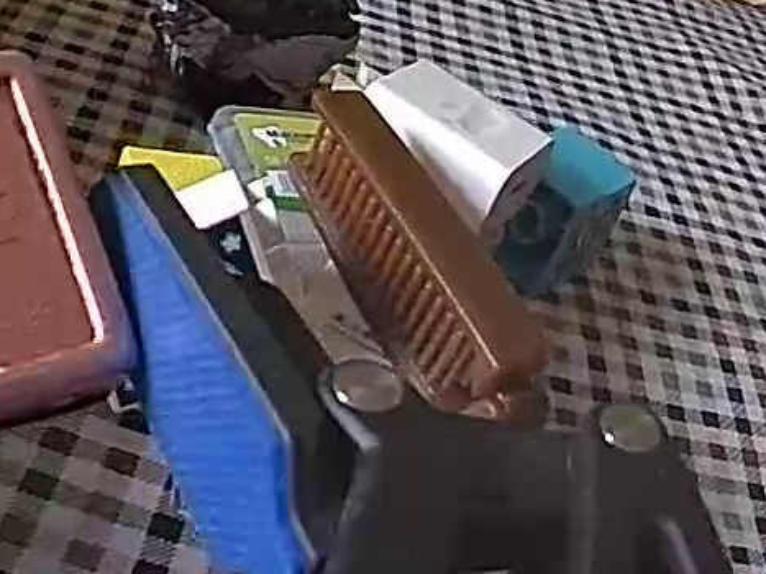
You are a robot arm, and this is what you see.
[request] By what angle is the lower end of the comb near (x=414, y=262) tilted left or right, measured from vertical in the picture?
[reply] 33° right
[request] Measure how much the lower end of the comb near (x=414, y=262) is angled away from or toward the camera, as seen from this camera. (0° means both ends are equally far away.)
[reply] 36° toward
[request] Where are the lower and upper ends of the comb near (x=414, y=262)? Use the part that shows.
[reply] (x=514, y=426) and (x=305, y=100)
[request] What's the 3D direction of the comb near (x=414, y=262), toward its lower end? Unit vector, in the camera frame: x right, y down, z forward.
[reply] [0.45, 0.69, -0.56]
